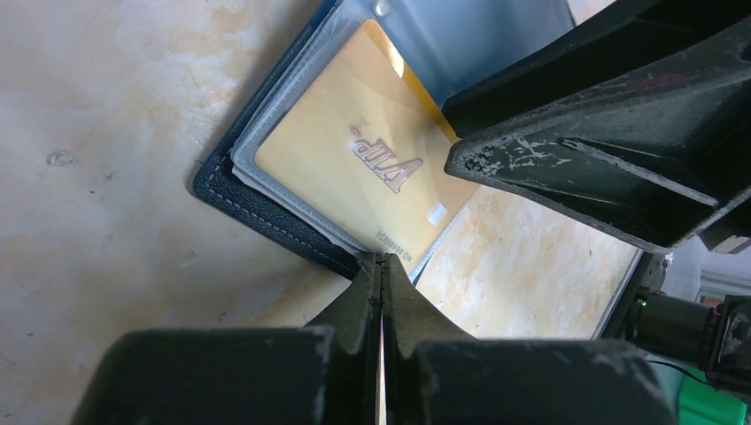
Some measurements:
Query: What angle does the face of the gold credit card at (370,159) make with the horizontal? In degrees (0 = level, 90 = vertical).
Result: 12 degrees.
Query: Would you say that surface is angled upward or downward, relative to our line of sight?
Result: Downward.
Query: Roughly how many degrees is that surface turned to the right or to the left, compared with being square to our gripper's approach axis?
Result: To the right by 36 degrees.
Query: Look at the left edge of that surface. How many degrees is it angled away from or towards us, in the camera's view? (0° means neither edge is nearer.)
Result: Towards us by 32 degrees.
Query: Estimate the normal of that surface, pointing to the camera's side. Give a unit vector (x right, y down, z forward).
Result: (0.53, 0.30, -0.79)
